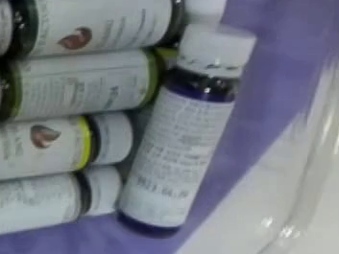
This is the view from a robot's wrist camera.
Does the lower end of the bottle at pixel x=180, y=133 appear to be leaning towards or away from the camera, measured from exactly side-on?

away

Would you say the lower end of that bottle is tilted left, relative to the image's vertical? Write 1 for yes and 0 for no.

1

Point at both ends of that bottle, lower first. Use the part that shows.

x=141, y=233 and x=223, y=26

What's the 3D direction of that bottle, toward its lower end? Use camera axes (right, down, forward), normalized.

x=-0.29, y=0.92, z=0.27

